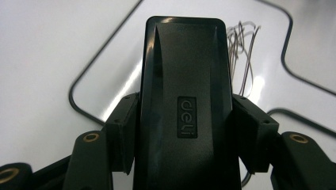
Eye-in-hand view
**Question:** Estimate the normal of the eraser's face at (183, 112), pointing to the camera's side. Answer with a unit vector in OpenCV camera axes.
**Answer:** (0.05, -0.29, -0.95)

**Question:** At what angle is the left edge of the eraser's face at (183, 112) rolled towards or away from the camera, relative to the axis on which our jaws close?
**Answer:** Towards the camera by 3 degrees

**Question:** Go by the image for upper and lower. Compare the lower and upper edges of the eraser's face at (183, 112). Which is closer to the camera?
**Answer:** The lower edge

